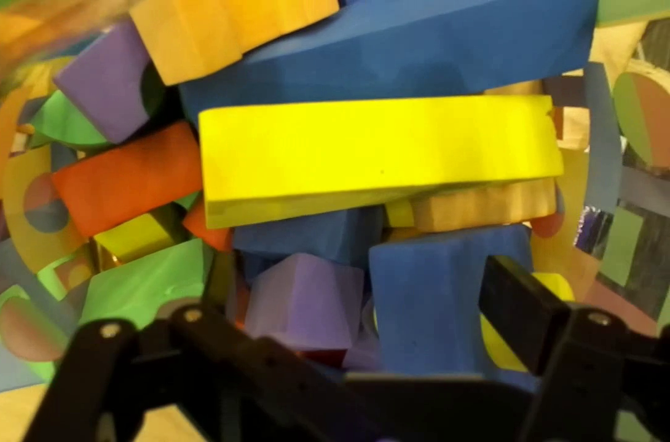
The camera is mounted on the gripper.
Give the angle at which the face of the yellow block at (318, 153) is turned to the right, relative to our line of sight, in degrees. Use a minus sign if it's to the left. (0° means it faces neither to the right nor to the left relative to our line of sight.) 12
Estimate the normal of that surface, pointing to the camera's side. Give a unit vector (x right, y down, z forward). [0.24, -0.05, -0.97]
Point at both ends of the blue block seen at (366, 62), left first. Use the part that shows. (178, 84) and (594, 34)
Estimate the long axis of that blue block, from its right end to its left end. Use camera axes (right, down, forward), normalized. [-1.00, 0.08, -0.01]
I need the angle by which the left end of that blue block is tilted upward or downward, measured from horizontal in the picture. 7° downward.
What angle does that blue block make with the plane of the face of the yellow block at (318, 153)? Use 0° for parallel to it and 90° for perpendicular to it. 14°.
